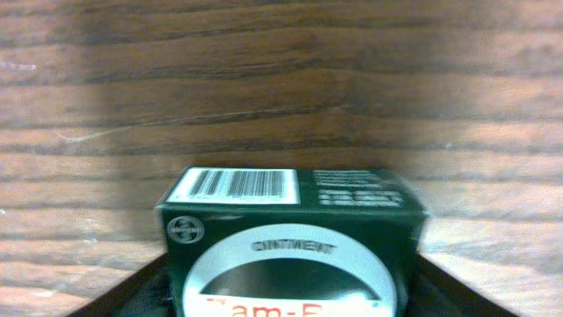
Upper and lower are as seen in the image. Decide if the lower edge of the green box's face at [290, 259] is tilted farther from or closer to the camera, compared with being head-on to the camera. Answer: Farther.
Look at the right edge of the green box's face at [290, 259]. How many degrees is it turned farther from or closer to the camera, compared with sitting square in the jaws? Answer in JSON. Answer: {"direction": "farther", "degrees": 1}
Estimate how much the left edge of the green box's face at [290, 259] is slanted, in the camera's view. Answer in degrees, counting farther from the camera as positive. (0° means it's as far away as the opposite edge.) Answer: -2
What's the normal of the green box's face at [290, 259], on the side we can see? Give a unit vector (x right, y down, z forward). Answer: (0.01, 0.29, -0.96)
